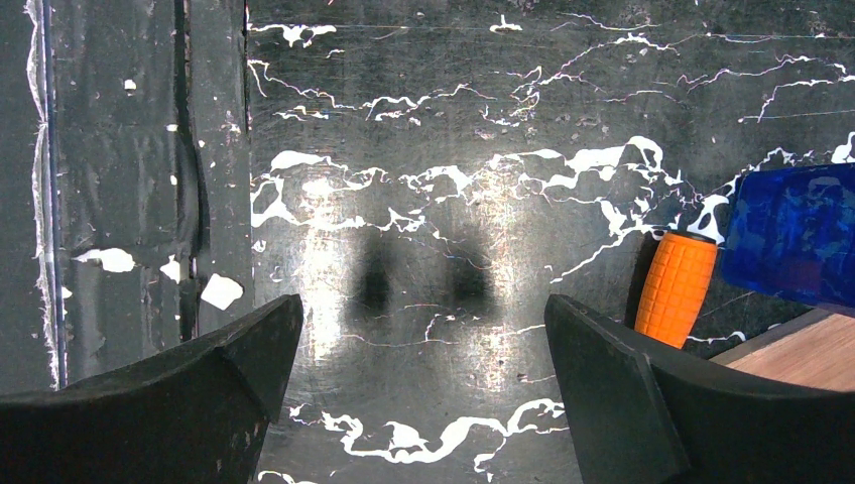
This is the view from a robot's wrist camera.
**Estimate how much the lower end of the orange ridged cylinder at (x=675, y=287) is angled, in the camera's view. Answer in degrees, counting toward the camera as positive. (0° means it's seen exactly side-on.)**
-6

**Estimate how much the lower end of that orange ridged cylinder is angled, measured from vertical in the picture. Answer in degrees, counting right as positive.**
-18

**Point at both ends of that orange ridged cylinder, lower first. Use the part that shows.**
(x=658, y=341) and (x=692, y=234)

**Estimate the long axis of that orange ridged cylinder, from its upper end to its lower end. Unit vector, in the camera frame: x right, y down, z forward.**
x=-0.21, y=0.97, z=0.15

